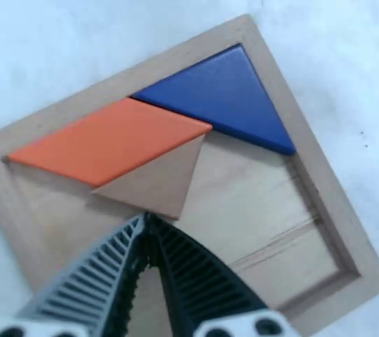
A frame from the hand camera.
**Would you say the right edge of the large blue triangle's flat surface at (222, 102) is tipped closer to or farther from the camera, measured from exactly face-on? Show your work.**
Normal (right, down, forward): x=0.17, y=-0.08, z=-0.98
Result: farther

